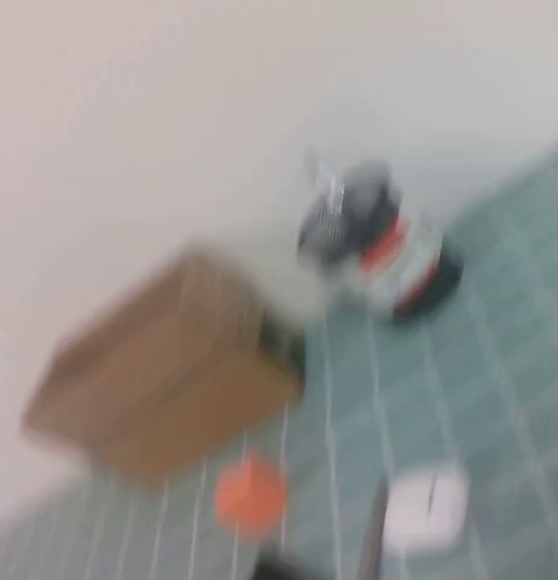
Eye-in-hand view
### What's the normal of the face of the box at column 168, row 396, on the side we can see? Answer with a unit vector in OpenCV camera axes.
x=-0.08, y=0.53, z=-0.84

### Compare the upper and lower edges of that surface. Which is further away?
lower

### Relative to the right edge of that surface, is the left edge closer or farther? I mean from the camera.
farther

